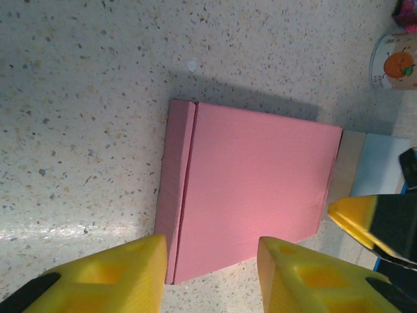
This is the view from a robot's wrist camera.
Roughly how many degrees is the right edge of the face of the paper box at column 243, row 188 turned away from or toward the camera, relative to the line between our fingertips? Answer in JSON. {"direction": "away", "degrees": 37}
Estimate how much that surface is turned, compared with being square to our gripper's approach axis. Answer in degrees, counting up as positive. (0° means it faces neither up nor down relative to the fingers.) 11
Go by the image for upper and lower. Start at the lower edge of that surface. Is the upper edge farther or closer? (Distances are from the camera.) closer
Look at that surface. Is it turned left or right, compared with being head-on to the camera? right
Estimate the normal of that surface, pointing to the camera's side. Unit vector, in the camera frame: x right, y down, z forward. (0.59, 0.23, -0.77)
